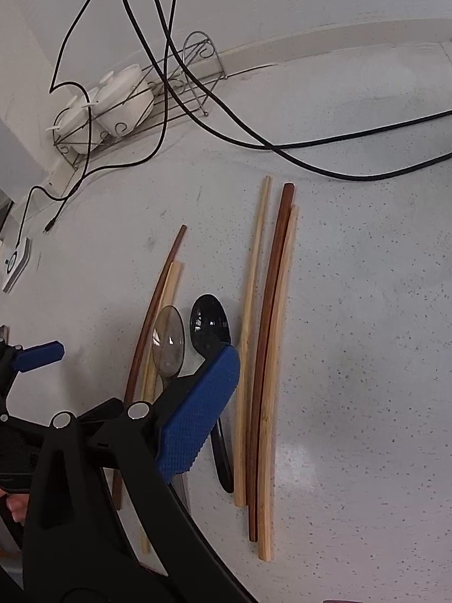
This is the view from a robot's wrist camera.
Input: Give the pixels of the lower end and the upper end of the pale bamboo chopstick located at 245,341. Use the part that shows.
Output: 243,506 and 269,176
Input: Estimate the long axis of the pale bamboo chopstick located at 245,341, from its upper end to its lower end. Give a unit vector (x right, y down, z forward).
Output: [-0.15, 0.94, -0.32]
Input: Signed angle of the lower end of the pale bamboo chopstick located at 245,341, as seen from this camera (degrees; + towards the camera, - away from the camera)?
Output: 16
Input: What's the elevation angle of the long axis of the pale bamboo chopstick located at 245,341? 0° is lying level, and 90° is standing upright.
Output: 0°
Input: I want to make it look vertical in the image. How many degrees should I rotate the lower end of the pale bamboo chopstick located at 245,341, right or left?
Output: Turn it 4° right
